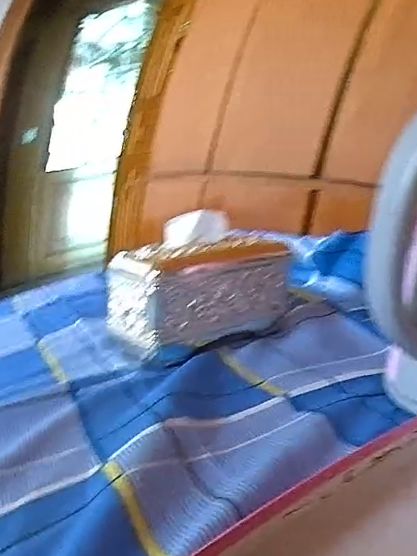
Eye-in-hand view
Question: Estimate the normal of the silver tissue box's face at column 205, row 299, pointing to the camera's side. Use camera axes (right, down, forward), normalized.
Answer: x=0.52, y=0.17, z=-0.84

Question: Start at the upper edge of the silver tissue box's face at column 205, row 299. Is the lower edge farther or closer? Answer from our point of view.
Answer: farther

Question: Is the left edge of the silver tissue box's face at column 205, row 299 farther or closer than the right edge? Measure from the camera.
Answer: closer

